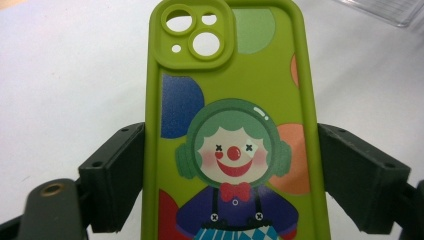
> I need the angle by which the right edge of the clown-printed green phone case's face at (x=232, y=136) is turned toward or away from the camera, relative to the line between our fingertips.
0 degrees.
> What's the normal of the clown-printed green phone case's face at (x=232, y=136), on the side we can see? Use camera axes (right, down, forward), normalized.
(0.01, -0.17, -0.99)
